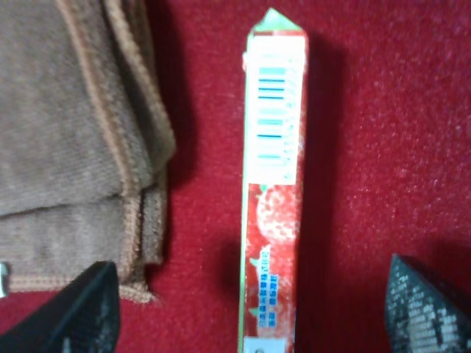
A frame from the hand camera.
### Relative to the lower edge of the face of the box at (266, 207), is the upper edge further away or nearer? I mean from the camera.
nearer

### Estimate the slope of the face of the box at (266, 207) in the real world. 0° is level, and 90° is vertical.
4 degrees

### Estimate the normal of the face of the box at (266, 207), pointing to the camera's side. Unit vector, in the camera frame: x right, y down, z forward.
(-0.11, 0.17, -0.98)

